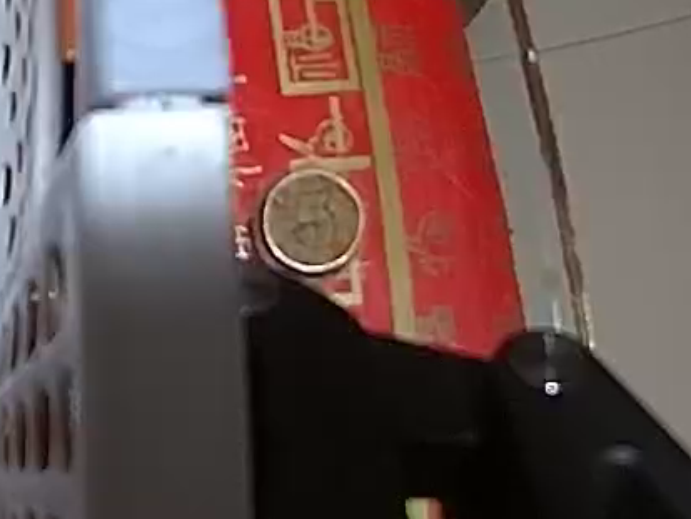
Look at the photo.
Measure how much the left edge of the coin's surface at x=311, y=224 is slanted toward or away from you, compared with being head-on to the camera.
toward by 22°
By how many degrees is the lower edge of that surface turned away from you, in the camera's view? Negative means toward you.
-14
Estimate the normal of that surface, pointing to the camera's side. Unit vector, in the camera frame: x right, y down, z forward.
[0.39, -0.19, -0.90]
